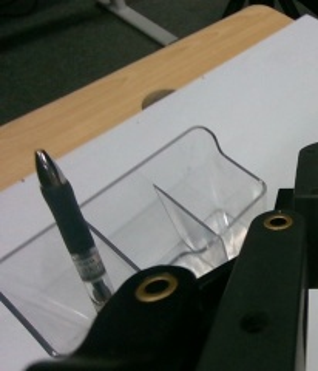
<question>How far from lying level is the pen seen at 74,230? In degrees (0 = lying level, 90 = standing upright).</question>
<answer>61 deg.</answer>
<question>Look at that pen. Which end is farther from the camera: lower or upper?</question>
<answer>Lower.</answer>
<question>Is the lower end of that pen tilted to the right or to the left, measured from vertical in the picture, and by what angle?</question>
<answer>Right by 24 deg.</answer>
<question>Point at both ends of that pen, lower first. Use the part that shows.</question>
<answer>107,306 and 39,150</answer>
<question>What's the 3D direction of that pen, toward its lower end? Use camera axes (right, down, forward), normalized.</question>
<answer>x=0.22, y=0.89, z=0.41</answer>
